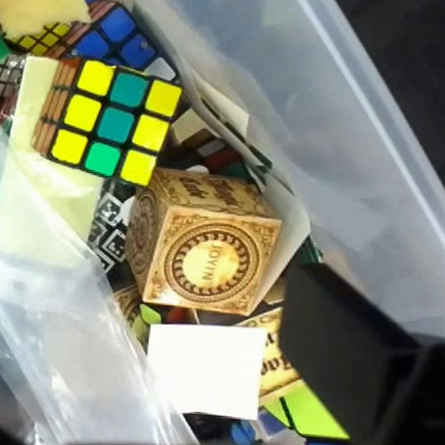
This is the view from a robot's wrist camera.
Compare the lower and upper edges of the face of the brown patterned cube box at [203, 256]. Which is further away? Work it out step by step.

Normal (right, down, forward): x=0.24, y=0.42, z=-0.87
Result: Lower

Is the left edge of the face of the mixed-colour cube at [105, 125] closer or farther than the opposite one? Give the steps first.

Normal (right, down, forward): x=0.33, y=0.21, z=-0.92
Result: Closer

